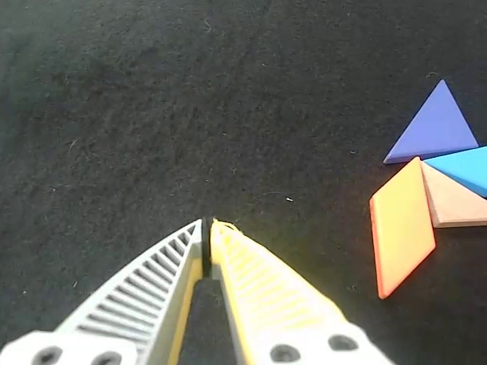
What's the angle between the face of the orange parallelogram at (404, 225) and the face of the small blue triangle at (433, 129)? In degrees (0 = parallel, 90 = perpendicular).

5 deg

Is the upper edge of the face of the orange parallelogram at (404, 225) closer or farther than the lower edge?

farther

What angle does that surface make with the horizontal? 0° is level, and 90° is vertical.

0 deg

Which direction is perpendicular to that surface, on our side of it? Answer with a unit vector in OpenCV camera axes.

x=-0.03, y=-0.45, z=-0.89

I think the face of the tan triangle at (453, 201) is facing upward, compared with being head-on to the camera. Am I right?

yes

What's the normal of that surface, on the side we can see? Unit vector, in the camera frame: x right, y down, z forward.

x=-0.01, y=-0.44, z=-0.90

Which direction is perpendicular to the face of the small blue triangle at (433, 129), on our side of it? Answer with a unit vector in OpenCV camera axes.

x=-0.12, y=-0.45, z=-0.89

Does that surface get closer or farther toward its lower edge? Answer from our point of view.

closer

